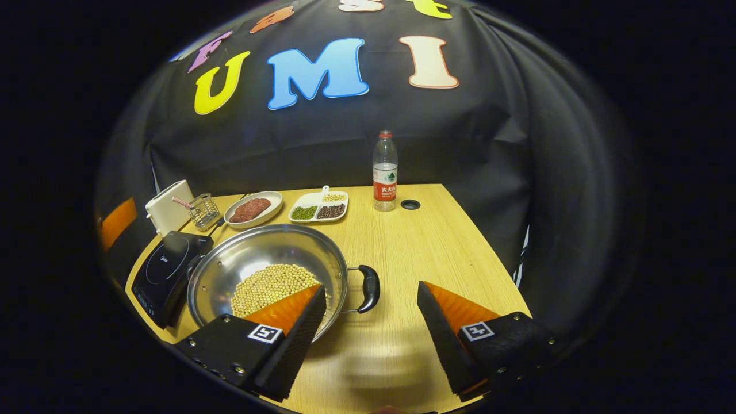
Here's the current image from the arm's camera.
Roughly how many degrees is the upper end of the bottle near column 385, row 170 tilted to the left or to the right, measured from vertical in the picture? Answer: 0°.
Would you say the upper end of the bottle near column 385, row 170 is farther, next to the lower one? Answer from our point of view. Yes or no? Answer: No.
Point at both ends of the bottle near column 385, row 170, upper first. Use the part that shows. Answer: column 385, row 130 and column 384, row 210
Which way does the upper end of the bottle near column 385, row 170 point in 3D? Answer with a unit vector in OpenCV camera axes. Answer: x=-0.02, y=-0.93, z=-0.36
